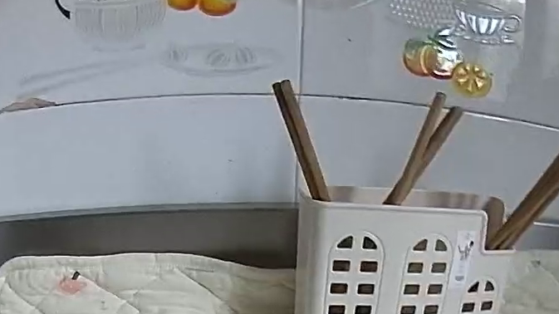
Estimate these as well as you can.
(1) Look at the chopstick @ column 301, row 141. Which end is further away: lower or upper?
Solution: Lower.
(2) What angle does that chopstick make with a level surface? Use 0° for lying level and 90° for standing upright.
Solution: 66 degrees.
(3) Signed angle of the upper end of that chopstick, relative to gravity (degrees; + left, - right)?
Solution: 21
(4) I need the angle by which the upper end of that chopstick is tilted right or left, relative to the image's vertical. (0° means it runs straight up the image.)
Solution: 20 degrees left.
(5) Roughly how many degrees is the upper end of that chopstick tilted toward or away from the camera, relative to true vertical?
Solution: 13 degrees toward.
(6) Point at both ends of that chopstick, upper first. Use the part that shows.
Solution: column 279, row 81 and column 323, row 202
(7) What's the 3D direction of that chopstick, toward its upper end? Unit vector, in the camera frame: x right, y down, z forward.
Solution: (-0.33, -0.89, -0.31)
